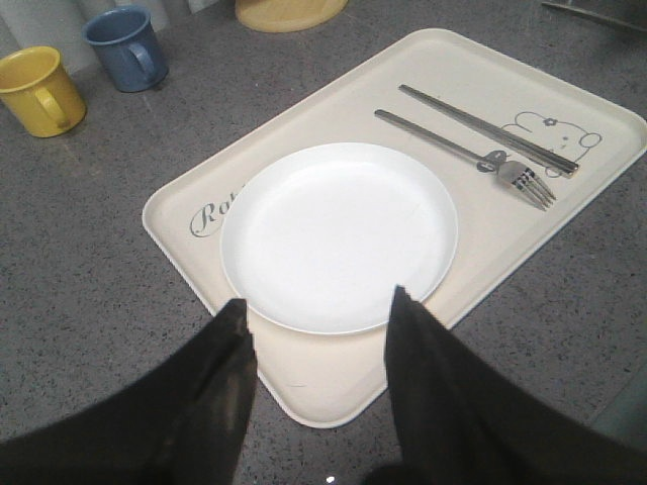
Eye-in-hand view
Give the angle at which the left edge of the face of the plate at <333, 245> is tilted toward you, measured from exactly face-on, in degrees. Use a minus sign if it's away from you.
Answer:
-9
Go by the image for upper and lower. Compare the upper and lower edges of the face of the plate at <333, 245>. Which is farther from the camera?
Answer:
upper
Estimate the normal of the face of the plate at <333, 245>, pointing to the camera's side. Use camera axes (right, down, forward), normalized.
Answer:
(-0.14, -0.57, -0.81)
